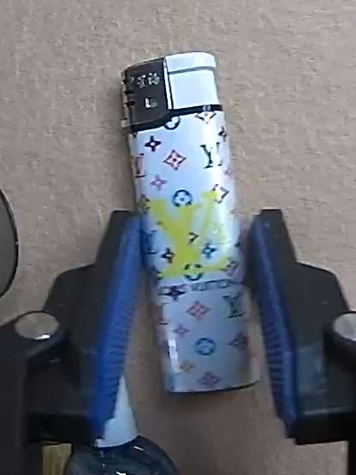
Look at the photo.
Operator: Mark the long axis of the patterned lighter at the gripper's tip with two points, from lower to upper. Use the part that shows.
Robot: (207,393) and (168,55)
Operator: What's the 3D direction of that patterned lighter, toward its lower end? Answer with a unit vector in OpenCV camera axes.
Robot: (0.11, 0.99, 0.10)
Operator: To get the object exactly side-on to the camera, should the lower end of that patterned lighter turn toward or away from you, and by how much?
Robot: turn it toward me by 5°
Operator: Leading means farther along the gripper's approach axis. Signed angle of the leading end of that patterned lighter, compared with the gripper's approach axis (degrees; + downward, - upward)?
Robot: -65
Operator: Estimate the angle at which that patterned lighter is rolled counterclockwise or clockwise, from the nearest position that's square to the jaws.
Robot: CCW by 7°
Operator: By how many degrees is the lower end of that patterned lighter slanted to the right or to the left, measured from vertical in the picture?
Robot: right by 7°
